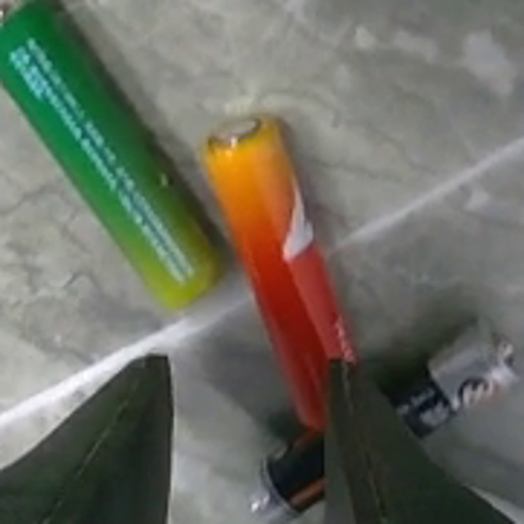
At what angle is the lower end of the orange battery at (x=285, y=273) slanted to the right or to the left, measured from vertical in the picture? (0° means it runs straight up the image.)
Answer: Right by 17 degrees
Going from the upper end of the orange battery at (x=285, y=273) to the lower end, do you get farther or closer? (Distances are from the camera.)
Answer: Farther
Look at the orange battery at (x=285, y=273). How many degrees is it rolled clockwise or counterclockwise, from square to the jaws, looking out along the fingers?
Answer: CCW by 17 degrees
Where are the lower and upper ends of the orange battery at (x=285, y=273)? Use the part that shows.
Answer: (x=333, y=425) and (x=238, y=121)
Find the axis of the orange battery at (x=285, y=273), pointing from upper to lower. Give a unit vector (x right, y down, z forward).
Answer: x=0.27, y=0.86, z=0.43
